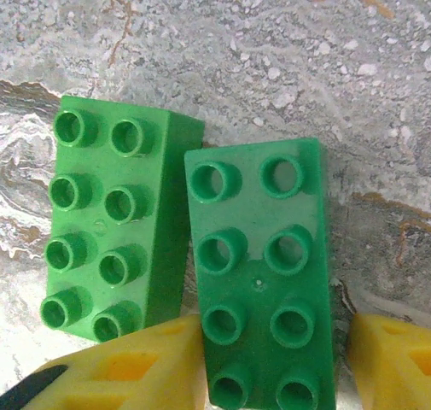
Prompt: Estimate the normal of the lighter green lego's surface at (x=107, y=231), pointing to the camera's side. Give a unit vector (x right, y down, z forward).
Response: (-0.39, 0.11, -0.92)

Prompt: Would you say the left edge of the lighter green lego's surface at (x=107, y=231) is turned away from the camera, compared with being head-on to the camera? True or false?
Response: true

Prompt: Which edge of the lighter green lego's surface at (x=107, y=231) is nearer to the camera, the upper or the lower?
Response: upper

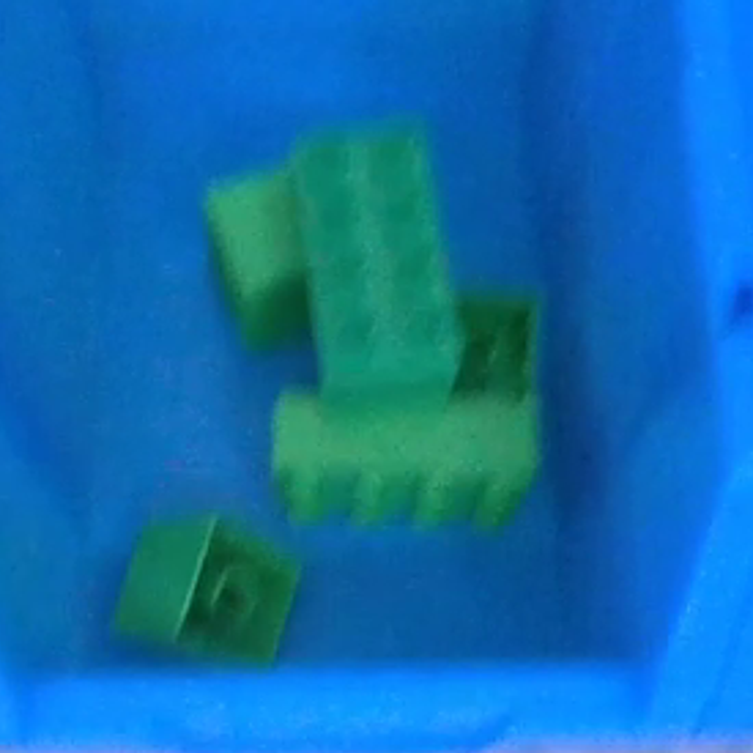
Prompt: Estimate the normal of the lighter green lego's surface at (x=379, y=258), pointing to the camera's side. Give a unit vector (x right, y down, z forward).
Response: (0.01, -0.46, -0.89)

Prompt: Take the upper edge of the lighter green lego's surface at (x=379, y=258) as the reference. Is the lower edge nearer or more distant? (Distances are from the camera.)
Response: nearer

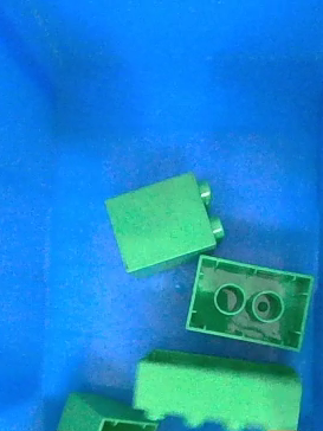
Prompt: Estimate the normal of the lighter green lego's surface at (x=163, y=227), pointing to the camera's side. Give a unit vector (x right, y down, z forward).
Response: (-0.08, -0.22, -0.97)

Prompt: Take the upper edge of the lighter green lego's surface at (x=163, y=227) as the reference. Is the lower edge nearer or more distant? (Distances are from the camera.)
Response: nearer

